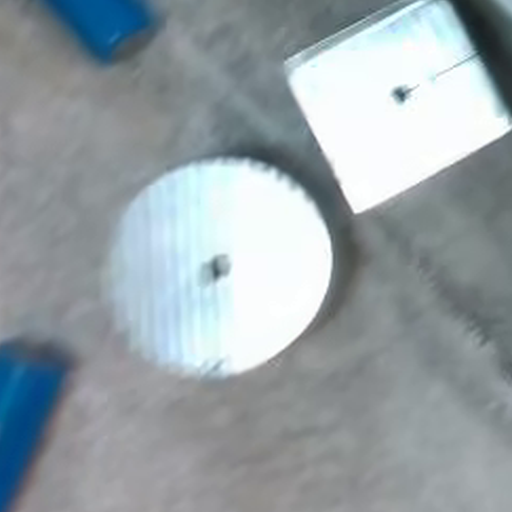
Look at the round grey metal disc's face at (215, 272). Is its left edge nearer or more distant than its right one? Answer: more distant
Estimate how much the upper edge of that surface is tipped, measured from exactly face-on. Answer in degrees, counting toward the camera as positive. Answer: 5
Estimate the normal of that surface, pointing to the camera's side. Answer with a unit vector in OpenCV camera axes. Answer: x=-0.27, y=0.07, z=-0.96
